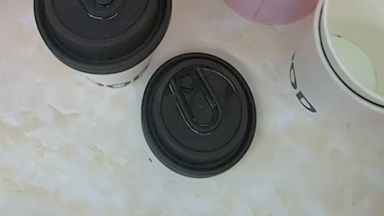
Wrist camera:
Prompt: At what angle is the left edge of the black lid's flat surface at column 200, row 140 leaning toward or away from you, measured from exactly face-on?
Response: 8° toward

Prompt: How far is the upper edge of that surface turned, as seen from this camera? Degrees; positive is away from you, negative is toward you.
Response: 9

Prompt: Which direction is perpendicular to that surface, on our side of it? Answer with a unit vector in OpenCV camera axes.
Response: (0.12, -0.22, -0.97)

